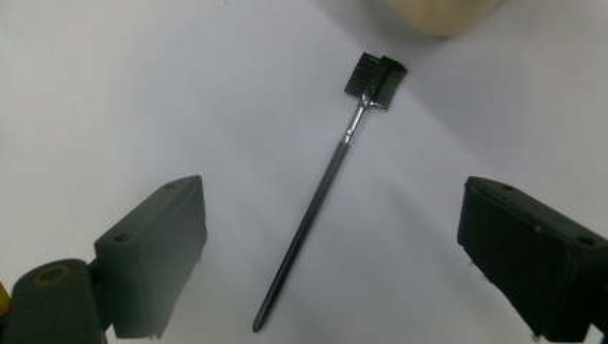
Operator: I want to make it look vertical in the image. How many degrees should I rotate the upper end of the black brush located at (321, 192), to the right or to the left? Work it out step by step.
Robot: Ends: upper (386, 57); lower (254, 331)
Result: turn it 26 degrees to the left
